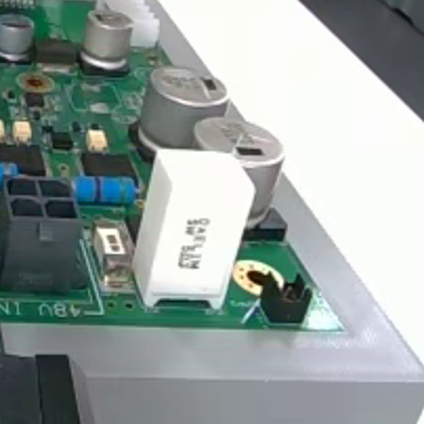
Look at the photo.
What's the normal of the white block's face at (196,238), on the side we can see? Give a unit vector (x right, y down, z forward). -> [0.34, 0.48, -0.81]
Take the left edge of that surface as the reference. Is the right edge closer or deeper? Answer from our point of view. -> deeper
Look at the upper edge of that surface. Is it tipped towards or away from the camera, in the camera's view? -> towards
